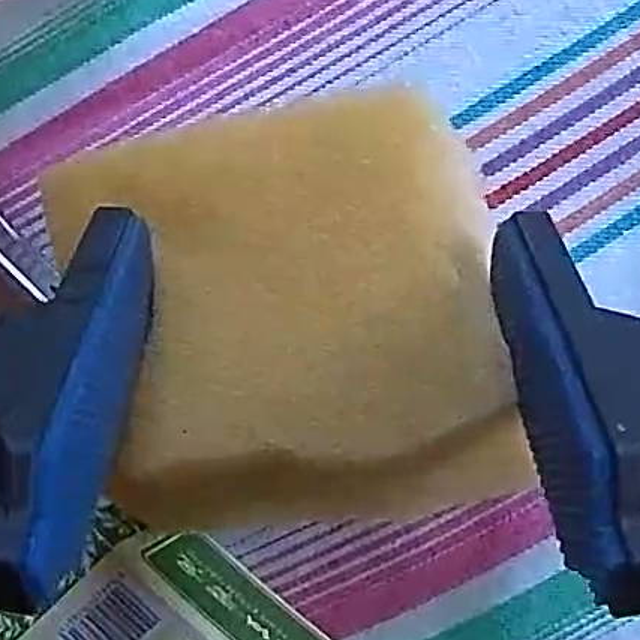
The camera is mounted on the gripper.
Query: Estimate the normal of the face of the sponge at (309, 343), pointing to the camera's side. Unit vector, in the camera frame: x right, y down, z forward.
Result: x=0.01, y=-0.05, z=-1.00
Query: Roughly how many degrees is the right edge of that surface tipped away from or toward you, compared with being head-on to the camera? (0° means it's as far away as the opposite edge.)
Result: 0°
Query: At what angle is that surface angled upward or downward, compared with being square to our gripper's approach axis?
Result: 38° up
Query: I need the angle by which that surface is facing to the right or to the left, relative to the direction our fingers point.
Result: 0°
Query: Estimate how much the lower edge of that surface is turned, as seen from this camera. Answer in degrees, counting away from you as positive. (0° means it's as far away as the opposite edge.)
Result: -1
